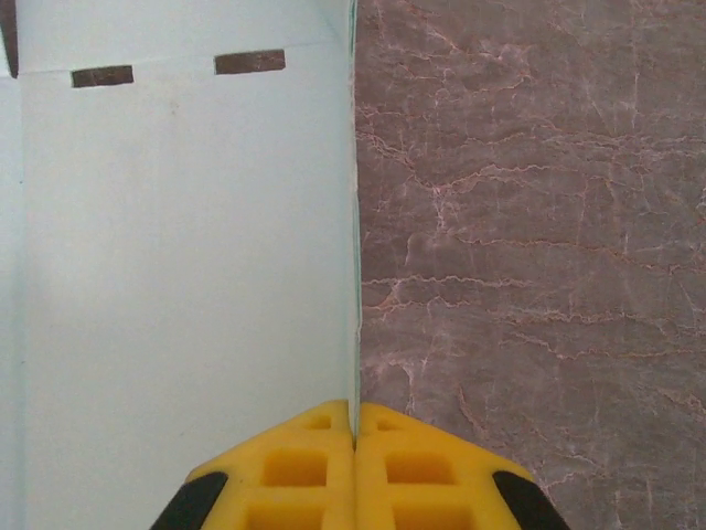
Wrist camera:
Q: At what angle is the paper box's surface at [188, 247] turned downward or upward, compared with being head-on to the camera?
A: 14 degrees up
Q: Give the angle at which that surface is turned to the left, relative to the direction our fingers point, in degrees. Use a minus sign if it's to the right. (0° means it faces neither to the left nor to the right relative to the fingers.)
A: -13
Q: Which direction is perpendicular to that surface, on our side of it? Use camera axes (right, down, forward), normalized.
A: x=0.17, y=-0.20, z=-0.97
